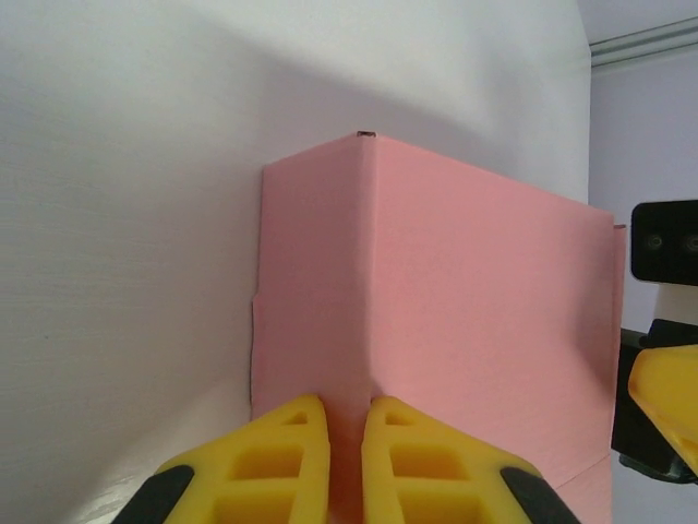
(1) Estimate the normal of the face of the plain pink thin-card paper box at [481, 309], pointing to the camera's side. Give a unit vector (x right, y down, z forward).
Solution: x=0.68, y=0.00, z=-0.73
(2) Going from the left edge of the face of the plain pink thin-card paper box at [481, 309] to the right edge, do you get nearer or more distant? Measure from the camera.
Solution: more distant
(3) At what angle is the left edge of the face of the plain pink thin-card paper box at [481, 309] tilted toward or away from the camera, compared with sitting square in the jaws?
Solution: toward by 43 degrees
